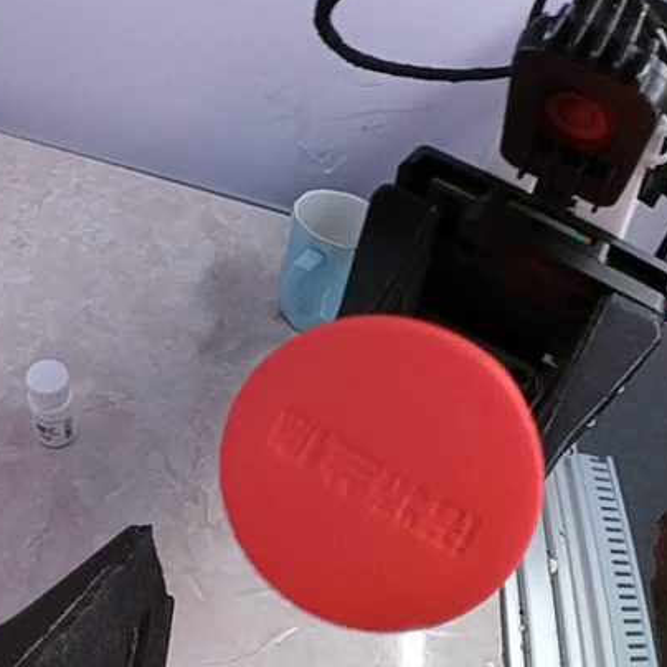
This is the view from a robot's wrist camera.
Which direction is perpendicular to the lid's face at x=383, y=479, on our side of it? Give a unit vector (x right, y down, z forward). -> [-0.26, -0.08, -0.96]
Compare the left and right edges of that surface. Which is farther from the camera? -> left
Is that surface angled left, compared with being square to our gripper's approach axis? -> yes
